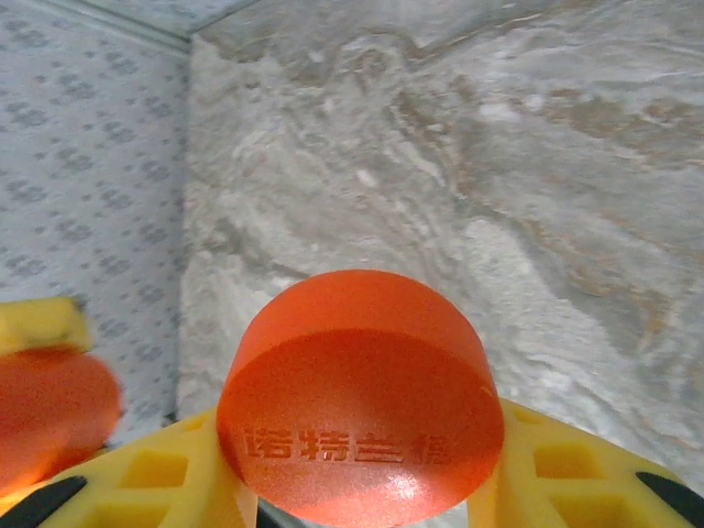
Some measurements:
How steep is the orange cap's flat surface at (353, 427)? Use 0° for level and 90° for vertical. 46°
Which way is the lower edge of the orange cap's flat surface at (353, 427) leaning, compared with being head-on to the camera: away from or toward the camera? Away from the camera
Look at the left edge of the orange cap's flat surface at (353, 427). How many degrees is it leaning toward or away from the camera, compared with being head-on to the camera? Away from the camera by 3°
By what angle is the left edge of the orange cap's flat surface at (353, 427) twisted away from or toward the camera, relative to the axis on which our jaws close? Away from the camera by 2°
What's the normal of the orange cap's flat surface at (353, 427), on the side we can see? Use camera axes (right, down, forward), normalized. [-0.03, 0.40, -0.91]
